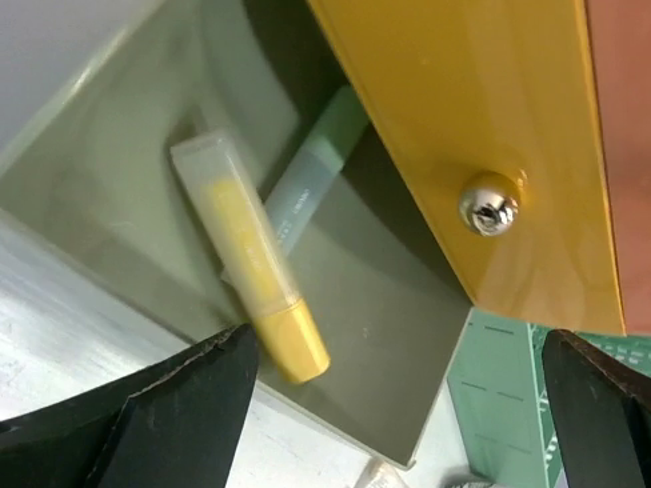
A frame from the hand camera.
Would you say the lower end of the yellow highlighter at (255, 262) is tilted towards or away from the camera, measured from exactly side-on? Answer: Away
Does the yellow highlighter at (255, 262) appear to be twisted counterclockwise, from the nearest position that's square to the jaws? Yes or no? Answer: Yes
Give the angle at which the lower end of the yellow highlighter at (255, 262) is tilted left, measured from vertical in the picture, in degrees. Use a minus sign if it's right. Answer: -25
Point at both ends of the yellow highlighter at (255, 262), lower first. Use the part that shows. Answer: (310, 379) and (196, 137)
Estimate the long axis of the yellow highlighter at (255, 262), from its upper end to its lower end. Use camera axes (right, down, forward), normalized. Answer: [0.36, 0.90, 0.26]
